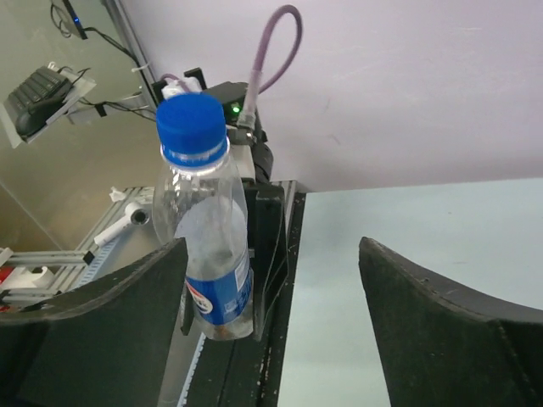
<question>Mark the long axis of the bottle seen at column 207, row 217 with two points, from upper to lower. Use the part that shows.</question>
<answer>column 181, row 94 and column 234, row 339</answer>
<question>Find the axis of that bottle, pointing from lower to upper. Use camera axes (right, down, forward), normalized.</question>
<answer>[-0.02, -0.74, -0.67]</answer>
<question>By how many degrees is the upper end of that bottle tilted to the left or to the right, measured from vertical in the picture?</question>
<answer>12 degrees to the left</answer>
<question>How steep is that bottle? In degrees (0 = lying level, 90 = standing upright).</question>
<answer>79 degrees</answer>
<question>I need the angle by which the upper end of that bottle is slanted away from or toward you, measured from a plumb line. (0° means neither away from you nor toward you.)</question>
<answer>8 degrees toward me</answer>
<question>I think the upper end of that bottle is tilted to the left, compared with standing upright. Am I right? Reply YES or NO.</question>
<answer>NO</answer>
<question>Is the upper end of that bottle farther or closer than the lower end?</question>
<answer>closer</answer>
